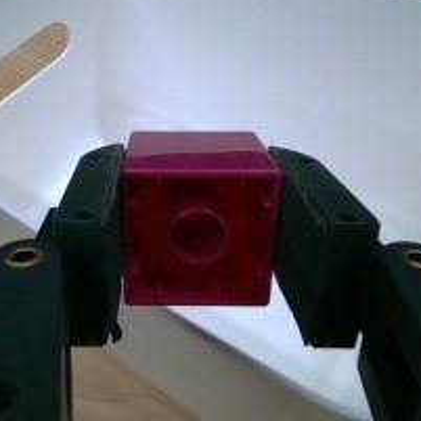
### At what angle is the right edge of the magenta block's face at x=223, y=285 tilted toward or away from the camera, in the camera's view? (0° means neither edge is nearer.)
9 deg away

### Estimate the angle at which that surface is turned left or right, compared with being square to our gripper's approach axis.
0 deg

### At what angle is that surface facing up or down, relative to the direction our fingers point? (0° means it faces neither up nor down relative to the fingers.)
4 deg up

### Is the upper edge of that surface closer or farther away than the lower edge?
closer

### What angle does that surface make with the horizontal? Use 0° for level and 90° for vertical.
54 deg

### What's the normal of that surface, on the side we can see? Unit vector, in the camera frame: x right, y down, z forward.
[0.11, 0.32, -0.94]

